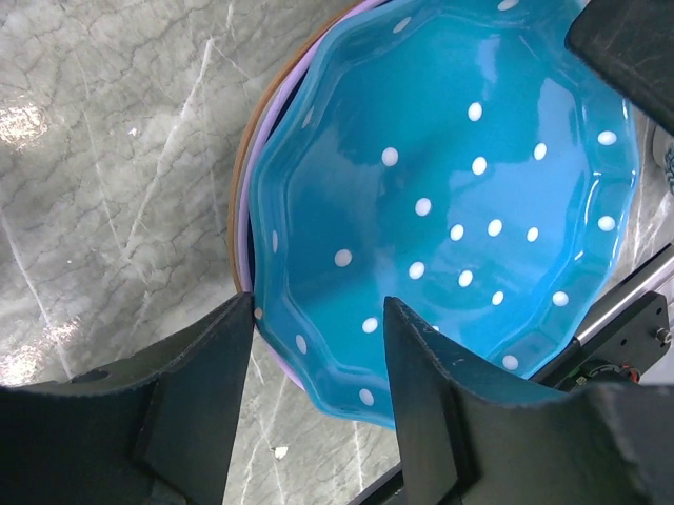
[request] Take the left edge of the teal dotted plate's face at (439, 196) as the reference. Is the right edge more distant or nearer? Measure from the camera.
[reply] more distant
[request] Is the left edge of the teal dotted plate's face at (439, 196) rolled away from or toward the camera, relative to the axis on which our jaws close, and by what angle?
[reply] 23 degrees toward the camera
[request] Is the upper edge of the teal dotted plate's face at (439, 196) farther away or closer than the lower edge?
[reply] closer
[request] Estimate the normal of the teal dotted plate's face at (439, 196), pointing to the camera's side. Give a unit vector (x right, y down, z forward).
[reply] (0.38, 0.31, -0.87)
